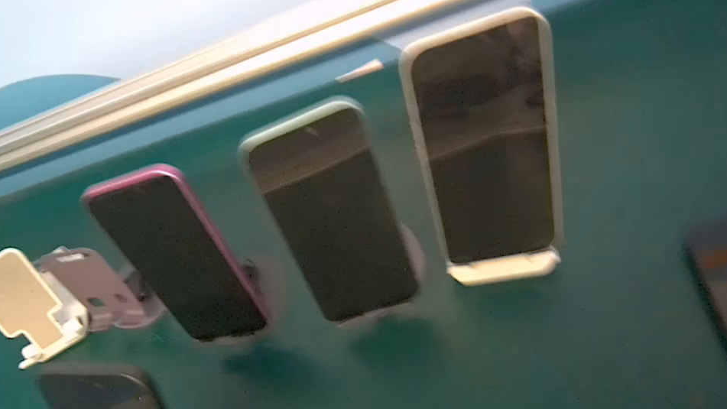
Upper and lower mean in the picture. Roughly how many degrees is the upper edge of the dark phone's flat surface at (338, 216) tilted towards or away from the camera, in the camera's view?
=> towards by 36 degrees
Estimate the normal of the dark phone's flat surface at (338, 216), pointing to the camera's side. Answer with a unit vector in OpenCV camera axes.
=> [0.10, 0.57, -0.81]
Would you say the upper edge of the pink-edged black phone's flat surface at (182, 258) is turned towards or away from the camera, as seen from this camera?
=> towards
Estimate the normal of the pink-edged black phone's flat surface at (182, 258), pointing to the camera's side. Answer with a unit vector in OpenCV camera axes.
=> [-0.01, 0.64, -0.77]
